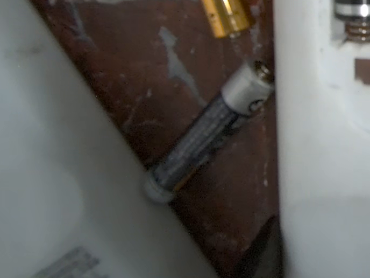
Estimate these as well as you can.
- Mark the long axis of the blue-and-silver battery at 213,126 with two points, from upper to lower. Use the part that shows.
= 266,66 and 149,198
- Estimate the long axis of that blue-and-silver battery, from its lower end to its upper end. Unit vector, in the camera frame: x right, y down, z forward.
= [0.50, -0.59, -0.64]
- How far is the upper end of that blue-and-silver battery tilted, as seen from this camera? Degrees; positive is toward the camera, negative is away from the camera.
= 38
